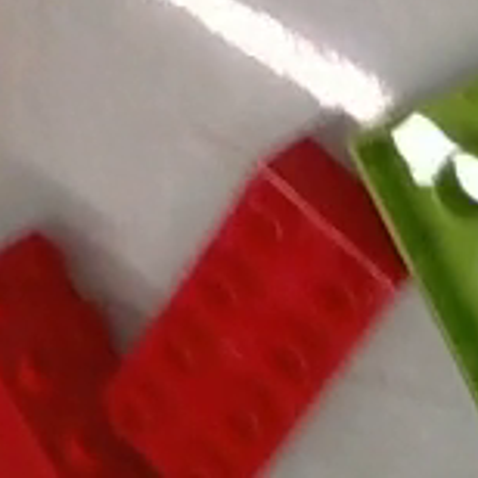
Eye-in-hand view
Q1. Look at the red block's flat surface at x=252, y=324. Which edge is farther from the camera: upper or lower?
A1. the lower edge

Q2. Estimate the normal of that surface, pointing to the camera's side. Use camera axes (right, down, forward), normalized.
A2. [-0.43, 0.34, -0.84]

